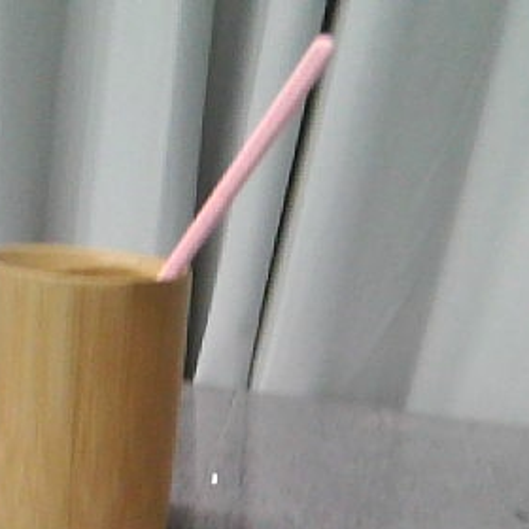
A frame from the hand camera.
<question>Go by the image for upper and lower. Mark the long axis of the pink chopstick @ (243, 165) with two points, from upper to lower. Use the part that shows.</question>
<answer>(331, 37) and (163, 281)</answer>
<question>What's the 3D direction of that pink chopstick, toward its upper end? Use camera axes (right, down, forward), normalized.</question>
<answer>x=0.59, y=-0.80, z=-0.14</answer>
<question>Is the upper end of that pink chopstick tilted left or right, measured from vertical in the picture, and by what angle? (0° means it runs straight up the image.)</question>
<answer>Right by 35°.</answer>
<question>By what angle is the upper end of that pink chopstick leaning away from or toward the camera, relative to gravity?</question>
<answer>Toward by 3°.</answer>
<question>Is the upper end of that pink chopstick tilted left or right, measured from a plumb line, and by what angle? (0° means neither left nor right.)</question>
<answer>Right by 29°.</answer>
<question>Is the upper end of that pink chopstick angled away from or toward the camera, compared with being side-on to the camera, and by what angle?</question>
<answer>Toward by 4°.</answer>
